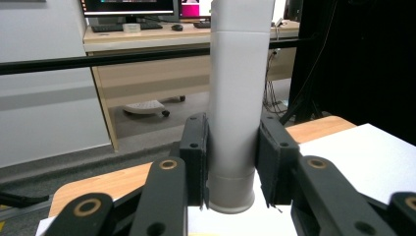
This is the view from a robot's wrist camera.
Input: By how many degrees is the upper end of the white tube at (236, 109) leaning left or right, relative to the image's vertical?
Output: 5 deg right
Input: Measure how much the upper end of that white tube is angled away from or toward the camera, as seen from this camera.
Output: 17 deg toward
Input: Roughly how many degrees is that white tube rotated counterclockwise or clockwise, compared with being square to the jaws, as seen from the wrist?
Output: 2 deg clockwise
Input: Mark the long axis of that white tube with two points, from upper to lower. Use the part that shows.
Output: (245, 0) and (228, 213)
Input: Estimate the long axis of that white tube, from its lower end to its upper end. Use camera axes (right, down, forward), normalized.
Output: x=0.04, y=-0.96, z=-0.29
